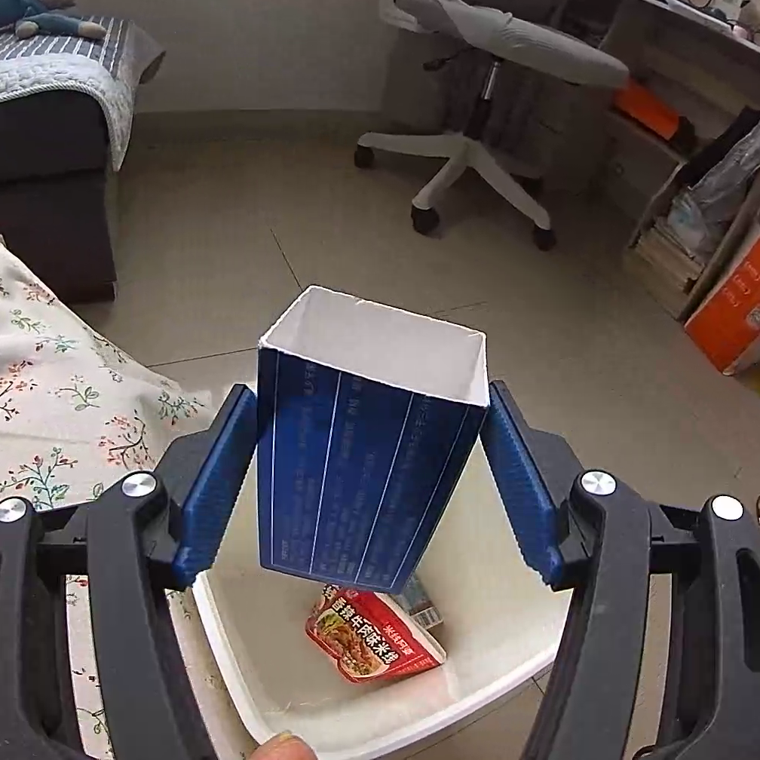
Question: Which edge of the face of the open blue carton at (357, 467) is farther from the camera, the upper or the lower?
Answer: lower

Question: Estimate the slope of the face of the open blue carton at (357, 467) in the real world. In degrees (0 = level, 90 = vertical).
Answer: 77°

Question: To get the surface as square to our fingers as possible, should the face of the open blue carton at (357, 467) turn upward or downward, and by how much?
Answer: turn it up by 9°

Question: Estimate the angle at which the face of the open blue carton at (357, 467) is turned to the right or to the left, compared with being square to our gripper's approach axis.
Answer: left by 5°

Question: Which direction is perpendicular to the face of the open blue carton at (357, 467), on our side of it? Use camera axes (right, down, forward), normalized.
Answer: (-0.06, 0.60, -0.80)

